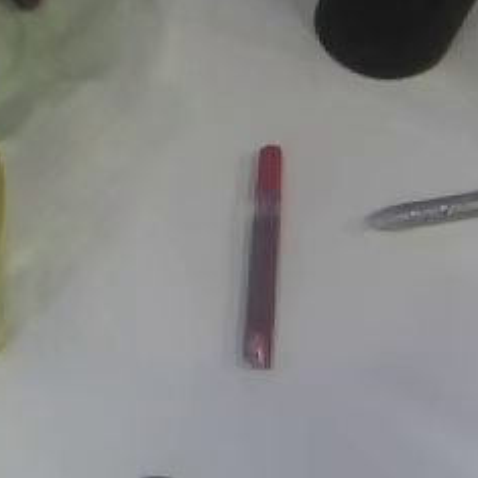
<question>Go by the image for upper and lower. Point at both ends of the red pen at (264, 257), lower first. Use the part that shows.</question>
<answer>(257, 368) and (271, 145)</answer>
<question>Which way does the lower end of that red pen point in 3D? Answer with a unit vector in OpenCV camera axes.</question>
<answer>(-0.06, 0.87, -0.48)</answer>
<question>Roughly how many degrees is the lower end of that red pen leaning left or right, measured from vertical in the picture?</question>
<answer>4° left.</answer>
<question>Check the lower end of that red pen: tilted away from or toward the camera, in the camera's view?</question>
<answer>Toward the camera.</answer>
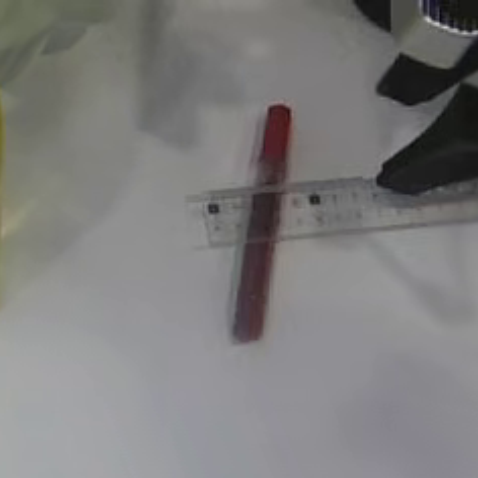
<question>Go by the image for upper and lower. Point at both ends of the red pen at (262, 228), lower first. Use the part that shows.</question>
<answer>(245, 344) and (281, 106)</answer>
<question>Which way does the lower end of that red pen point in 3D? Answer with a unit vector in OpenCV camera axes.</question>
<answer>(-0.11, 0.85, -0.52)</answer>
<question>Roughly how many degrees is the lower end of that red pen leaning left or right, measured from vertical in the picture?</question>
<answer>9° left.</answer>
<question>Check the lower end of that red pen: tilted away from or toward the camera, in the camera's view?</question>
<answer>Toward the camera.</answer>
